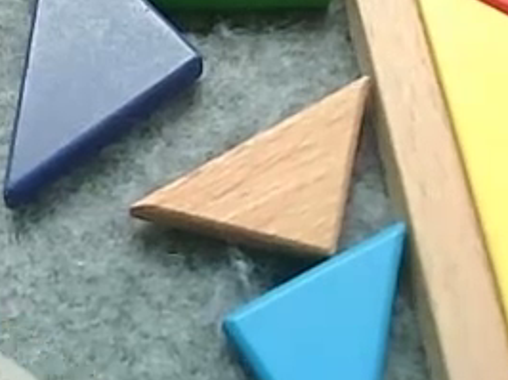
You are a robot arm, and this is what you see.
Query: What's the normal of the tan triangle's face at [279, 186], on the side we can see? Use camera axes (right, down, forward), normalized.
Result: [0.09, -0.33, -0.94]
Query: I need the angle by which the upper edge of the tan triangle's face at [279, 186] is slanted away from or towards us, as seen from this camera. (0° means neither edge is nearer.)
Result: 20 degrees away.
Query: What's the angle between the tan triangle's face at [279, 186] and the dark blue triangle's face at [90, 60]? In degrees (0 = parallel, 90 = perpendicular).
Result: 0 degrees.
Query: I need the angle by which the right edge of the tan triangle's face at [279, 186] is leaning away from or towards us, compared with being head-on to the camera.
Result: 7 degrees away.
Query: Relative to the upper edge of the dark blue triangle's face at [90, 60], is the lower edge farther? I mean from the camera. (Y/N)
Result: N
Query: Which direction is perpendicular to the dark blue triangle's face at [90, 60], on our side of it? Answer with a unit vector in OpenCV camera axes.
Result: [0.09, -0.33, -0.94]
